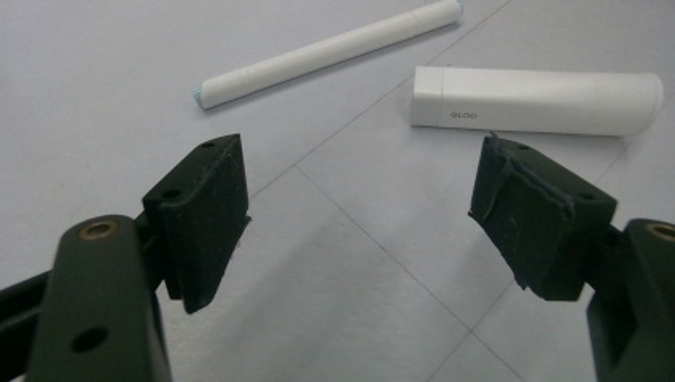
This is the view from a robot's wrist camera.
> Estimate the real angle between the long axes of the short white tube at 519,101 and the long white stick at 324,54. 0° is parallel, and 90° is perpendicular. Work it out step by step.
Ends: right 660,106; left 411,96
Axis, left to right (right, down, forward): (0.98, 0.09, -0.19)
Other ends: right 461,10; left 194,97
Other axis, left to right: (0.93, -0.35, 0.11)
Result: 31°
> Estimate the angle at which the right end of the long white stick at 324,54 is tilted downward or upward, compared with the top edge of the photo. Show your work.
Ends: right 461,10; left 194,97
Result: Upward by 18°
